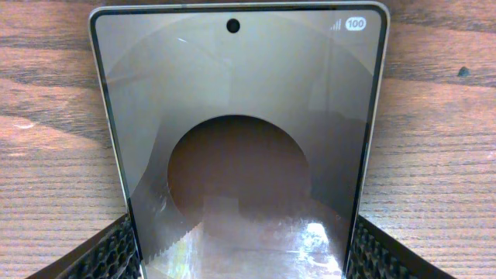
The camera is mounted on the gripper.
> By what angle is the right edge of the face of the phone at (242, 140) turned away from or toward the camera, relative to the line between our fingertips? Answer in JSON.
{"direction": "toward", "degrees": 1}
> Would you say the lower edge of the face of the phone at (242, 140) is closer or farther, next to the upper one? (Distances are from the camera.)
Farther.
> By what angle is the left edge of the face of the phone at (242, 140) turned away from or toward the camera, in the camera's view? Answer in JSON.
{"direction": "away", "degrees": 2}
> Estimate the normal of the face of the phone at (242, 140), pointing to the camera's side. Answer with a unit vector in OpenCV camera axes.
x=-0.02, y=0.35, z=-0.94
